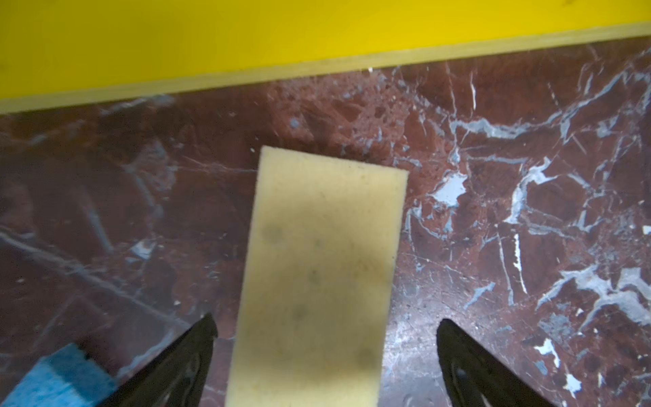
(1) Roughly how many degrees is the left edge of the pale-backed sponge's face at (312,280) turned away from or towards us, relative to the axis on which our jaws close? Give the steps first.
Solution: Normal (right, down, forward): [0.04, 0.00, -1.00]
Line between the fingertips: [1.00, 0.00, 0.02]
Result: Towards us by 1 deg.
